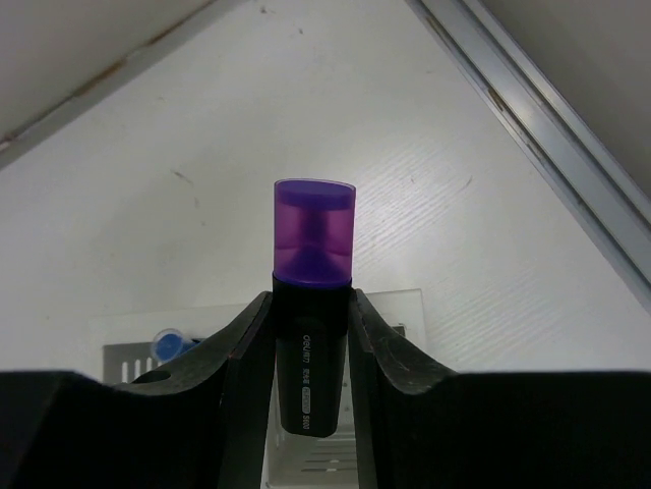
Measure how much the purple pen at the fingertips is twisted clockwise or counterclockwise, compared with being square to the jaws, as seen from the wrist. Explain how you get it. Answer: Ends: upper (315, 180); lower (308, 436)
Axis, lower to upper (right, down, forward): x=0.03, y=-0.97, z=-0.22
Fingers: x=0.00, y=-0.76, z=0.65
Result: CW by 3 degrees
